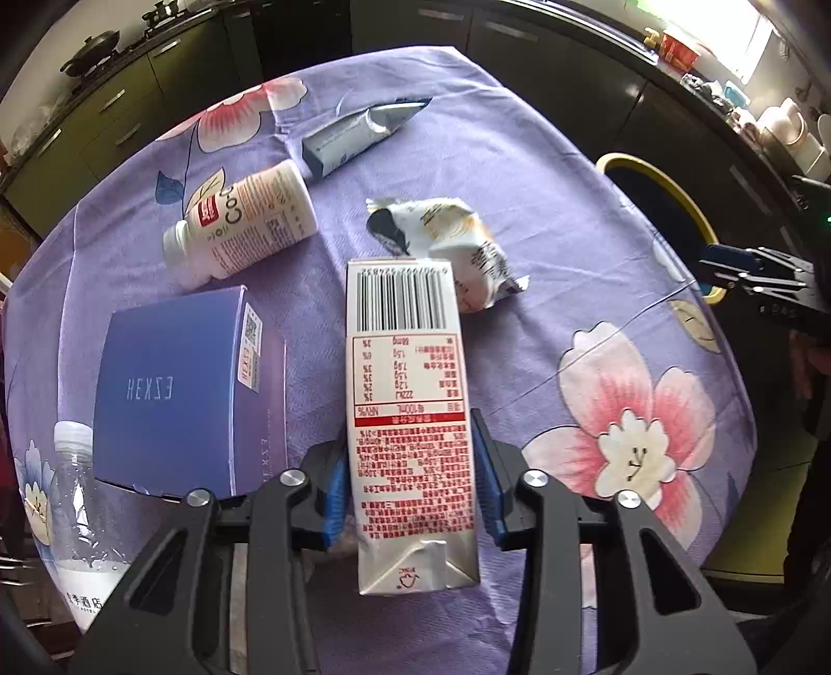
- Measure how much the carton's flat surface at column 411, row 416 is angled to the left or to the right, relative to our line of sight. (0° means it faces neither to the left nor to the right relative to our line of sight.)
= 5 degrees right.
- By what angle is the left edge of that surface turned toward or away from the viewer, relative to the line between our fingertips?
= 5 degrees toward.
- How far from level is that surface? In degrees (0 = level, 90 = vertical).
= 4 degrees.
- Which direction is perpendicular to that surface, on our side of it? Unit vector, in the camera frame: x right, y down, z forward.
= [0.11, -0.31, -0.94]
